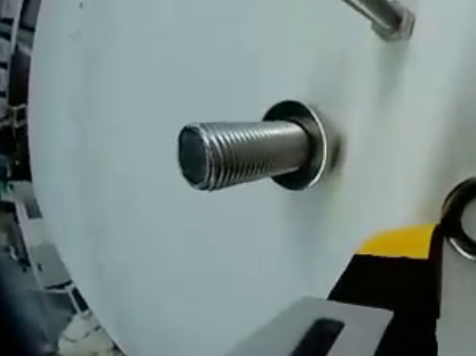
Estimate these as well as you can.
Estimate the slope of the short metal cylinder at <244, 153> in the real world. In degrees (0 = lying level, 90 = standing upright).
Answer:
88 degrees
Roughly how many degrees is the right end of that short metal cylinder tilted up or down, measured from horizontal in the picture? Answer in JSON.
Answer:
{"direction": "up", "degrees": 7}
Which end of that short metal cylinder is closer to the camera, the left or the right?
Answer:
the left end
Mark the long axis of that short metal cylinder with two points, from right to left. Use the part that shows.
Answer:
<311, 144> and <178, 160>
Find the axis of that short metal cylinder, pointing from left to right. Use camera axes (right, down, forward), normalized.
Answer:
x=0.67, y=-0.16, z=0.72
